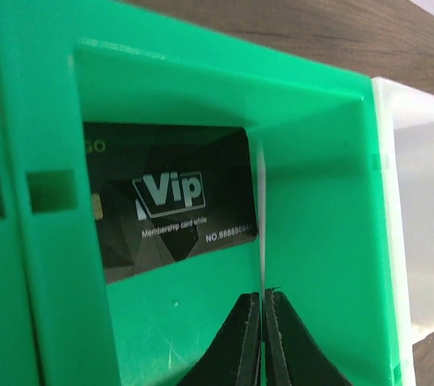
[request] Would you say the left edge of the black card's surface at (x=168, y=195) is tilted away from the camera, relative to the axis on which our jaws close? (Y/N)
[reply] N
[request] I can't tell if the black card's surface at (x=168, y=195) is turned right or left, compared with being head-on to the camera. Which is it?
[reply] Right
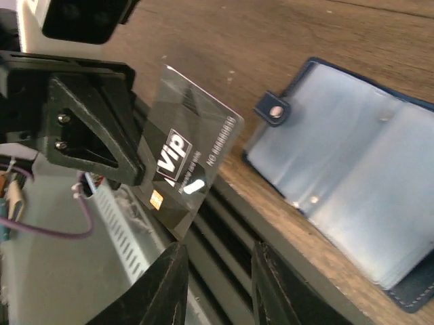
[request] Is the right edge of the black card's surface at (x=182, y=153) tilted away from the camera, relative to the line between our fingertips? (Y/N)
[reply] N
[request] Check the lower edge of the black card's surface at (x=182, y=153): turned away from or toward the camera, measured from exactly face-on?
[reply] Away
